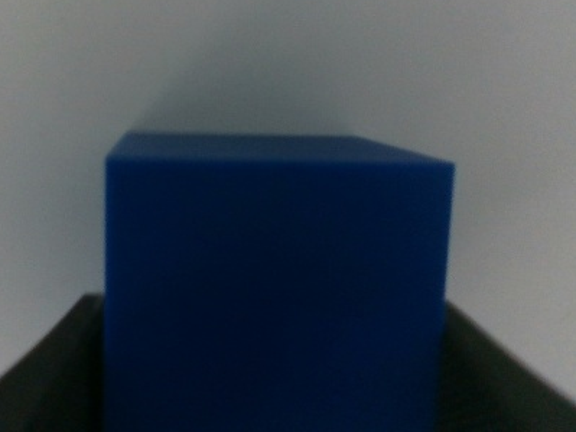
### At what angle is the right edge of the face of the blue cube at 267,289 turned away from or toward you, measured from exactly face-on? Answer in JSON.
{"direction": "away", "degrees": 7}

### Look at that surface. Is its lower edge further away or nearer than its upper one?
further away

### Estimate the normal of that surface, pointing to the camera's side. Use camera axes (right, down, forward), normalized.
(0.15, 0.17, -0.98)

